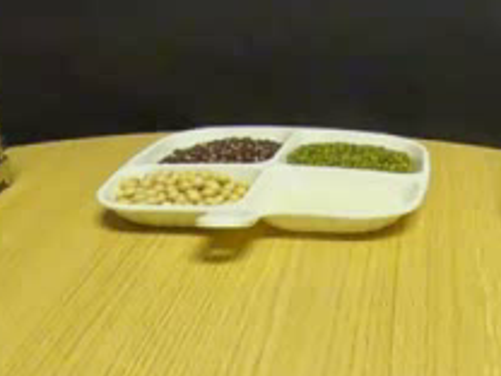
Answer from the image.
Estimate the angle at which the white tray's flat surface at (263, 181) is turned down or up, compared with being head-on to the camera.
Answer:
69° up
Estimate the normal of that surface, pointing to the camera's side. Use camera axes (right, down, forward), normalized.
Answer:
x=-0.06, y=-0.93, z=-0.37
